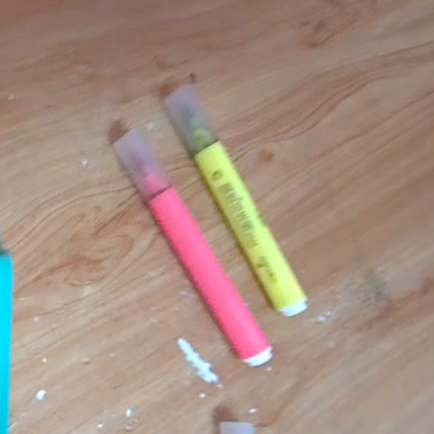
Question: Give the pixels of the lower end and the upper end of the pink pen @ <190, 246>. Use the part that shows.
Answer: <261, 365> and <123, 135>

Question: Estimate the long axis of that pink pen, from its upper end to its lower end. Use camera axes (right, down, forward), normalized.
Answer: (0.52, 0.86, 0.04)

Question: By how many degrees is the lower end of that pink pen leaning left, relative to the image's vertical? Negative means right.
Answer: -31

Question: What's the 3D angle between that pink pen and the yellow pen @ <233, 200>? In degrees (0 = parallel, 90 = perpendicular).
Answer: 3 degrees.

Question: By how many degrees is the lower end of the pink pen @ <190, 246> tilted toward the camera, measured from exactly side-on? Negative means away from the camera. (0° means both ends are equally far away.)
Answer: -3

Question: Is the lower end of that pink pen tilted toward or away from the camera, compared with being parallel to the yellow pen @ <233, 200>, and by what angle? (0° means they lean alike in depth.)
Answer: Away by 1 degree.

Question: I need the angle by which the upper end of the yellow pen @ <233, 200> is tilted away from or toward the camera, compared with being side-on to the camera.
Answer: 0 degrees.

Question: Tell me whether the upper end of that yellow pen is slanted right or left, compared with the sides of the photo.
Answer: Left.

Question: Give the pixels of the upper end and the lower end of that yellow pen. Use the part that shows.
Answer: <174, 90> and <295, 314>

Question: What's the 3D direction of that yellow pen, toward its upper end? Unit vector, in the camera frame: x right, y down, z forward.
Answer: (-0.48, -0.88, -0.02)

